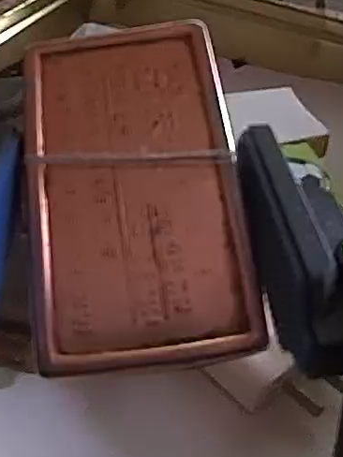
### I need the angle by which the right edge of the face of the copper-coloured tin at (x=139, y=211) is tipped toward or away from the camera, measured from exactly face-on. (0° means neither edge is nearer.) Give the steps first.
Normal (right, down, forward): (-0.01, -0.31, -0.95)
Result: toward by 3°

